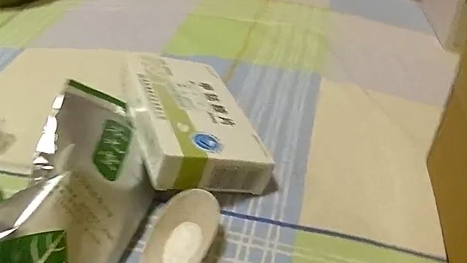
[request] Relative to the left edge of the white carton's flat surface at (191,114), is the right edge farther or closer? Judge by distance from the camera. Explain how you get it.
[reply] Normal (right, down, forward): x=0.35, y=-0.80, z=-0.50
Result: farther
